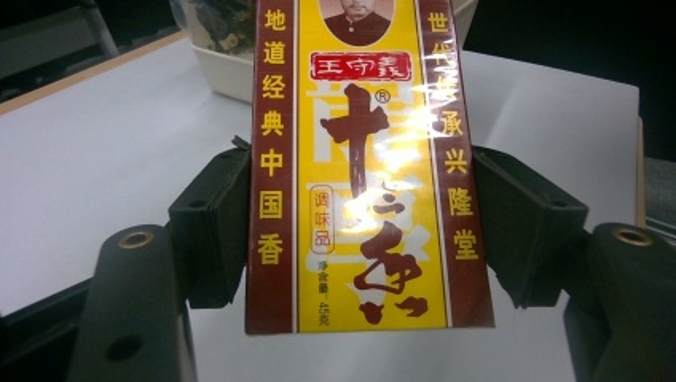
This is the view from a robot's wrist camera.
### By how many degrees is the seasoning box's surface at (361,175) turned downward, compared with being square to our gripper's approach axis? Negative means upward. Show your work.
Normal (right, down, forward): x=0.04, y=-0.24, z=-0.97
Fingers: x=0.00, y=-0.30, z=0.95
Result: -32

